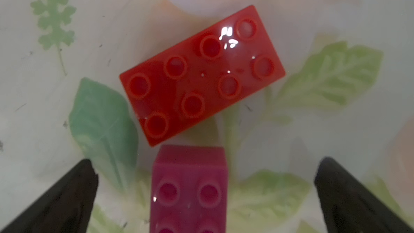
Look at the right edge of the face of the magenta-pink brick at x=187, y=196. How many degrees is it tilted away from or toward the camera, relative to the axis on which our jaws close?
away from the camera by 2 degrees
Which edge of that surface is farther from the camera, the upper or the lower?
the lower edge
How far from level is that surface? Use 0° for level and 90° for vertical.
4 degrees
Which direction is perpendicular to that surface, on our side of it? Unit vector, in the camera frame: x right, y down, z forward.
(0.04, 0.22, -0.97)
